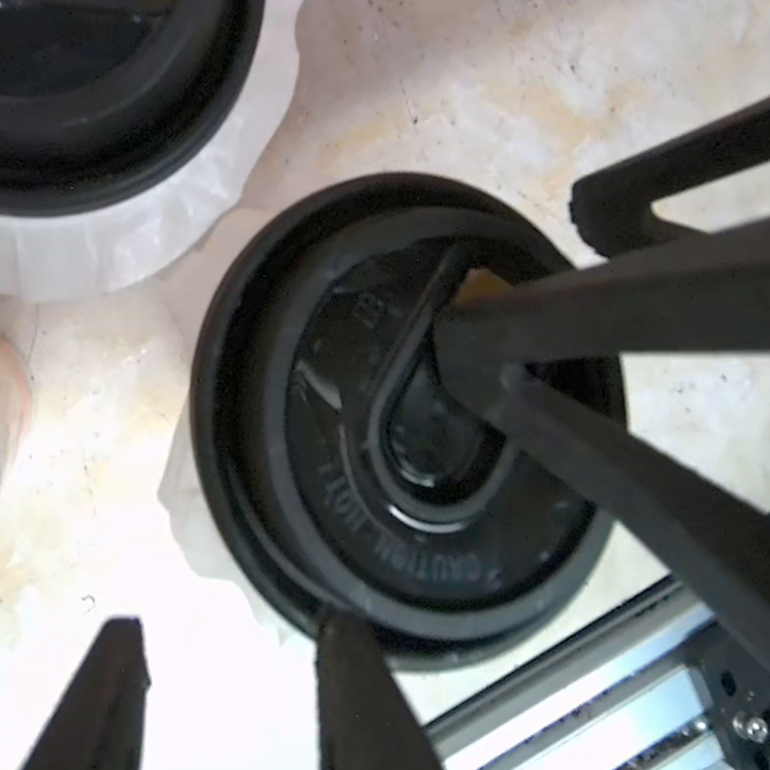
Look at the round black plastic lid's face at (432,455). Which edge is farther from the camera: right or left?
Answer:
The right edge.
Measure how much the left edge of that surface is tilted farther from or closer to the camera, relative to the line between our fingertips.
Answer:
13 degrees closer to the camera.
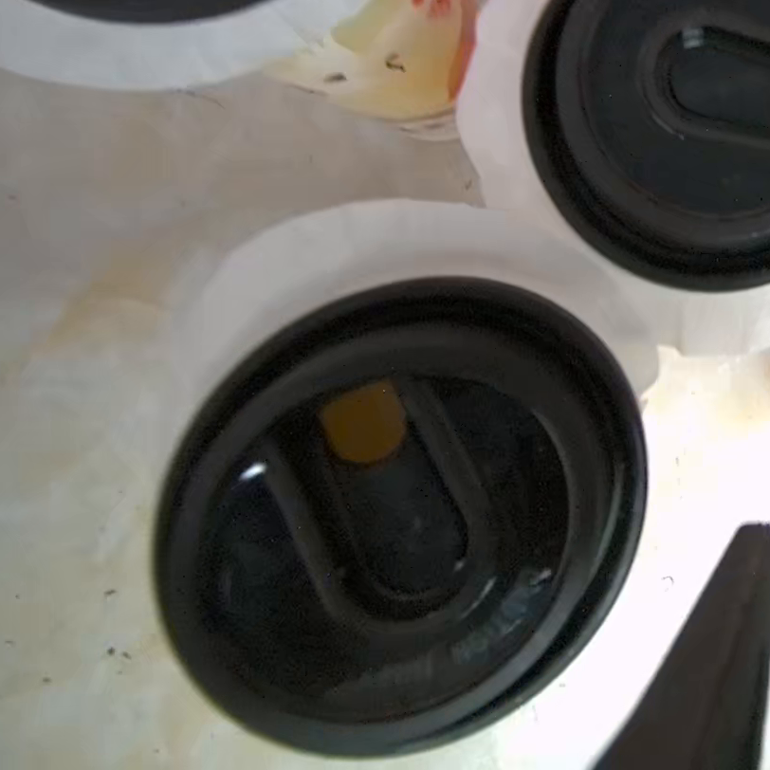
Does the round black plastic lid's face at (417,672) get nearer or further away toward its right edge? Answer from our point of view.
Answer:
Nearer.
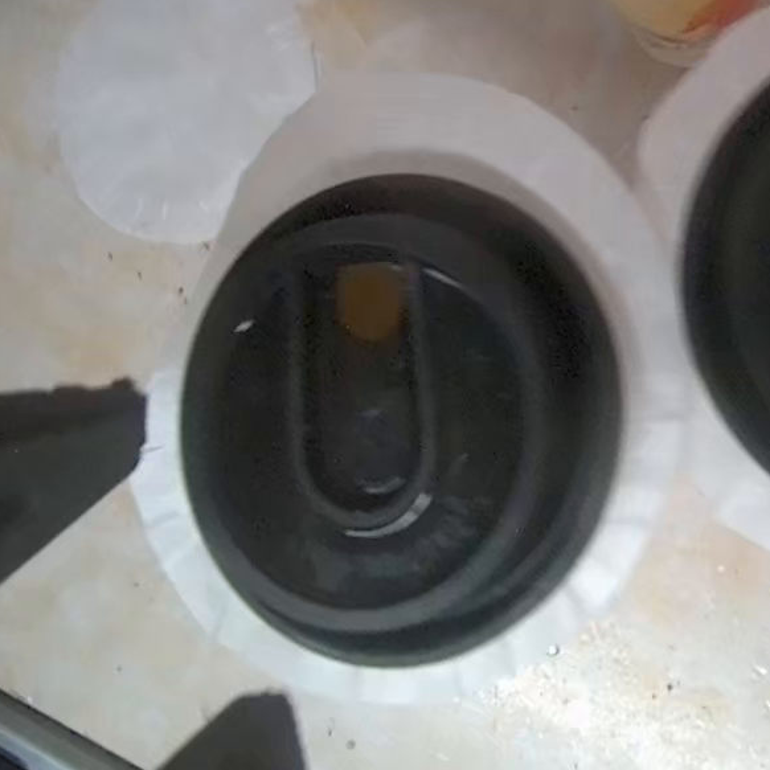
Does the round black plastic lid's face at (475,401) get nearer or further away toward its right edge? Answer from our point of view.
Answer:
Nearer.
